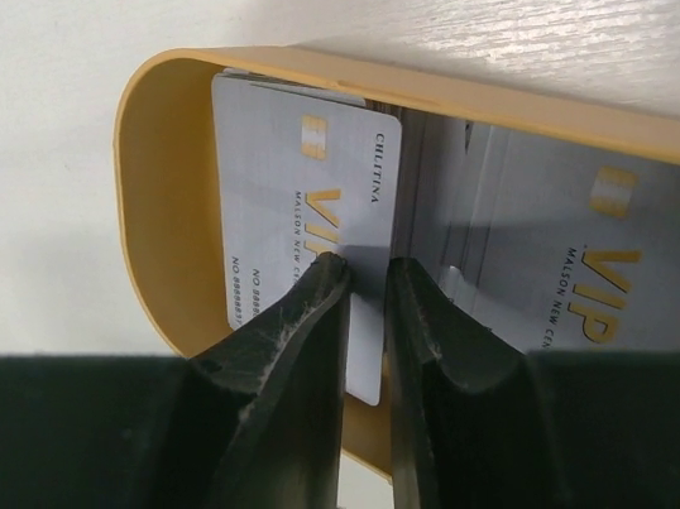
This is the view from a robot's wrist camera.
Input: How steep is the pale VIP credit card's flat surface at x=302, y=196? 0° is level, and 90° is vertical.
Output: 1°
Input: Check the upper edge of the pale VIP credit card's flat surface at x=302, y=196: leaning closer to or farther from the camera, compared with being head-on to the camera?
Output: closer
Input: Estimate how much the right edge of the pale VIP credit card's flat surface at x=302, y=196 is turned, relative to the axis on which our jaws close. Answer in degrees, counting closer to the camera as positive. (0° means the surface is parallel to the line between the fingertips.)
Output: 31
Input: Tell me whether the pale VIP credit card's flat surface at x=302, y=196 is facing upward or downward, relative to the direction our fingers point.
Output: up
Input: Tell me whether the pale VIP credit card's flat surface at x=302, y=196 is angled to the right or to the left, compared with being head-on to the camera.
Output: left
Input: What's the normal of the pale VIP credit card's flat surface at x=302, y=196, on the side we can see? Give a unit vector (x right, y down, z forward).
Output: x=-0.57, y=0.35, z=-0.75
